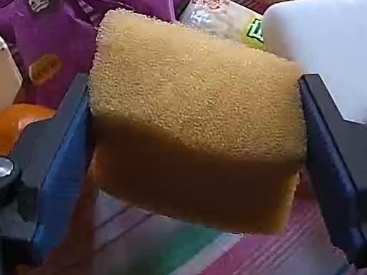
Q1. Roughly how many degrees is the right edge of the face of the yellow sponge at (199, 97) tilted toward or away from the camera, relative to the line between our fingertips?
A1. away by 2 degrees

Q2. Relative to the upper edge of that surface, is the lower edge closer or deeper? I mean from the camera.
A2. closer

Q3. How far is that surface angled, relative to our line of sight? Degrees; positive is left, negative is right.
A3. -4

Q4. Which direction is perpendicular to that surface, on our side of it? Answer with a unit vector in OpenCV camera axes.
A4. (0.03, -0.47, -0.88)

